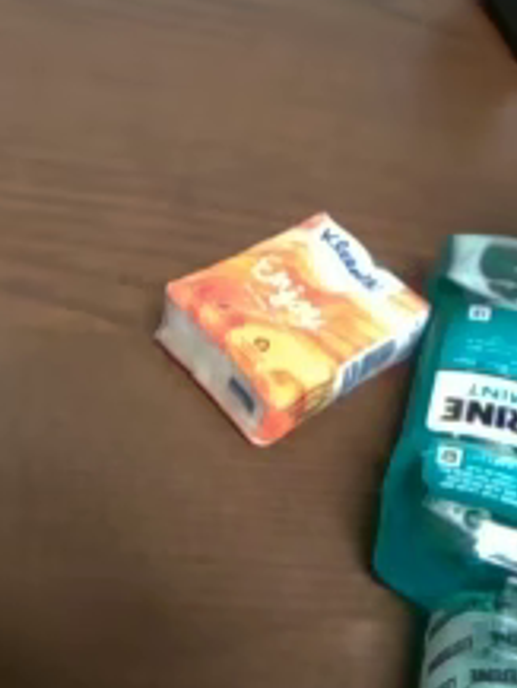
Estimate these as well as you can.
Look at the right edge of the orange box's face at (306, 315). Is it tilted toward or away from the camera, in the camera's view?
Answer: away
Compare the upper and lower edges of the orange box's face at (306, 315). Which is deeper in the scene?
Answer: upper
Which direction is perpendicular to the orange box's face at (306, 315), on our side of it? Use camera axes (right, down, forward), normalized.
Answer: x=0.25, y=-0.62, z=-0.75
